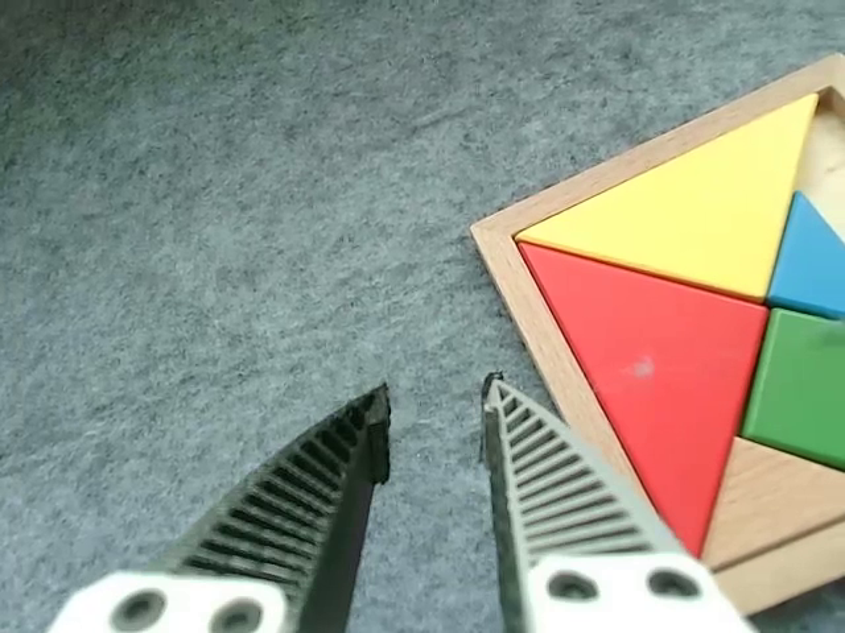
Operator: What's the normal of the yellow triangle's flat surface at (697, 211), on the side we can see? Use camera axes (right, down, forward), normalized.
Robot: (-0.25, -0.38, -0.89)
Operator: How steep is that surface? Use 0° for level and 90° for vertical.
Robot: 1 degree
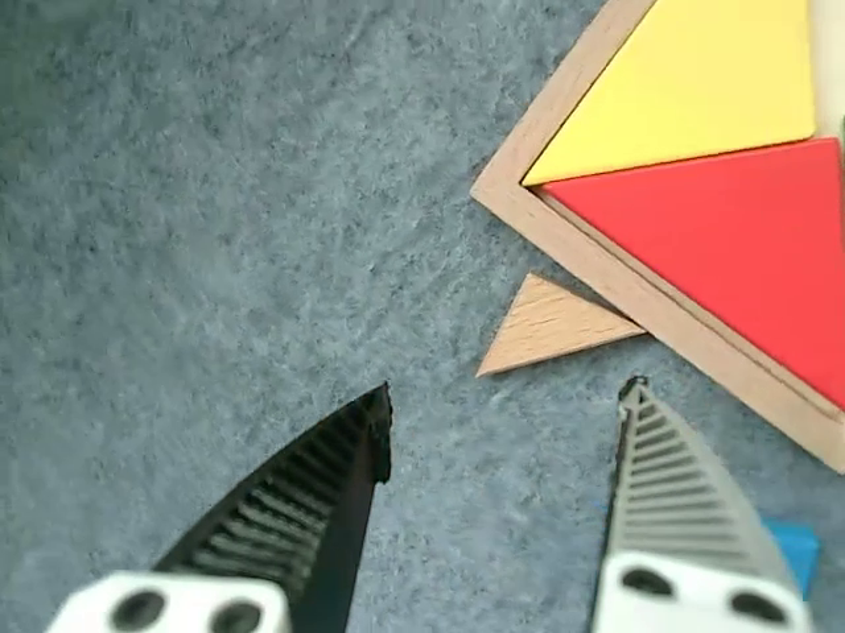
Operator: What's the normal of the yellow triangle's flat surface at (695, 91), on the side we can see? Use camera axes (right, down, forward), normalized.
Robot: (-0.28, 0.15, -0.95)
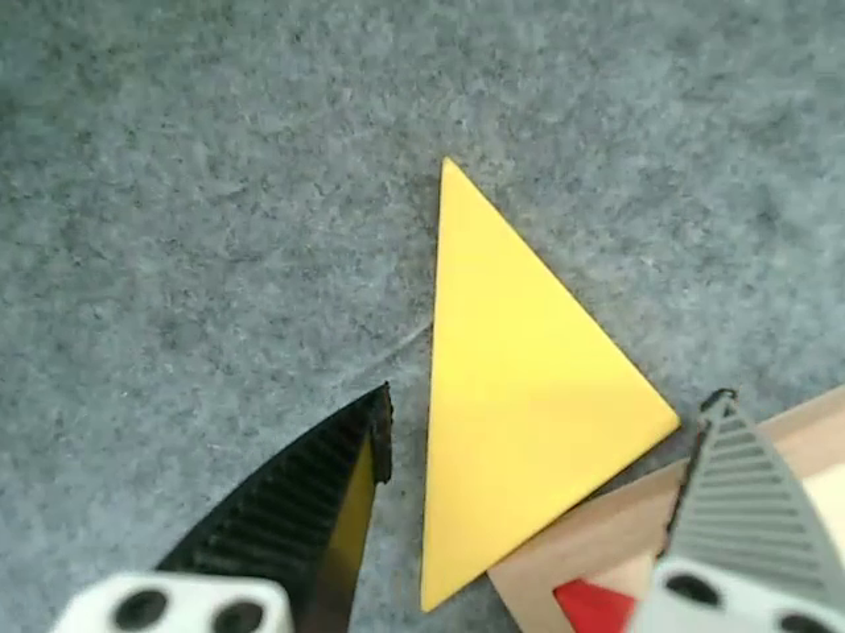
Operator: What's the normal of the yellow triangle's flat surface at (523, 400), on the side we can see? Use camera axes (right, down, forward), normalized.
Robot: (-0.18, 0.14, -0.97)
